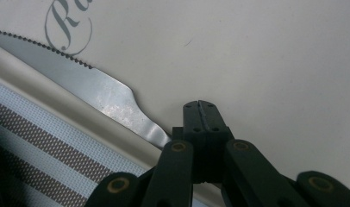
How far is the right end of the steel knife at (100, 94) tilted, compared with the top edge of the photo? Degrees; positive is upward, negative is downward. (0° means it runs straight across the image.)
-33
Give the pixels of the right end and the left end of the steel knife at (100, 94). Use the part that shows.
(170, 140) and (2, 30)
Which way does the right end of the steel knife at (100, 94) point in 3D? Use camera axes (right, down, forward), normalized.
[0.84, 0.55, -0.05]
